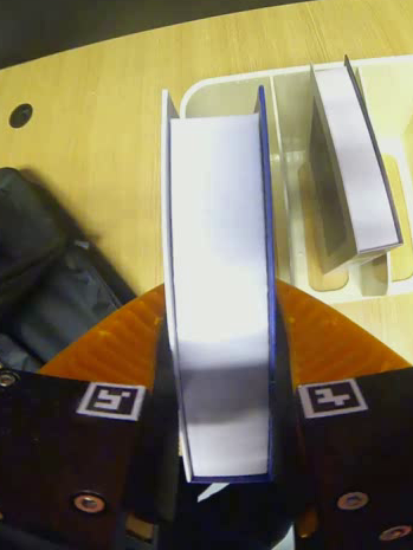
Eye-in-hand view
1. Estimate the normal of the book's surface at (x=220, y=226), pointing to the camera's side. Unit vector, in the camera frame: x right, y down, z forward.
[-0.08, 0.12, -0.99]
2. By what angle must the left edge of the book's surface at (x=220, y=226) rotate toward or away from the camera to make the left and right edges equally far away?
turn it toward the camera by 2 degrees
